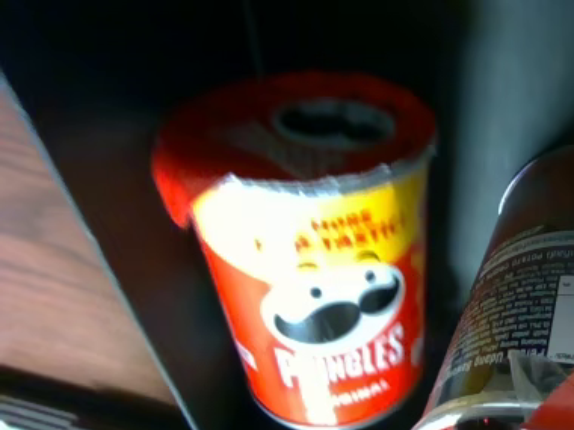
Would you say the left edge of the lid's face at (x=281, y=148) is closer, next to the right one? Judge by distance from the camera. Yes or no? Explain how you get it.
Normal (right, down, forward): [-0.13, -0.80, -0.59]
Result: no

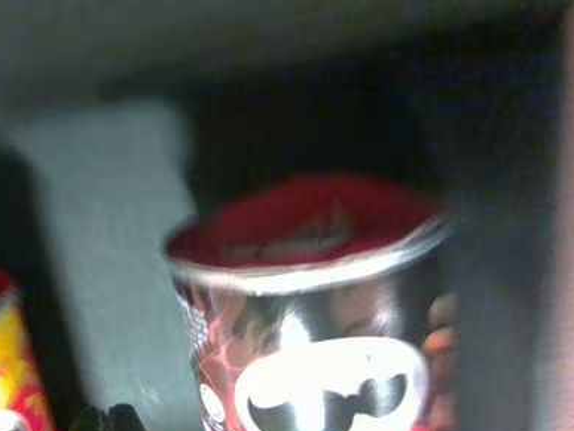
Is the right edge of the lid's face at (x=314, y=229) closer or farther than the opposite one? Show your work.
Normal (right, down, forward): [-0.11, -0.92, -0.39]
Result: closer

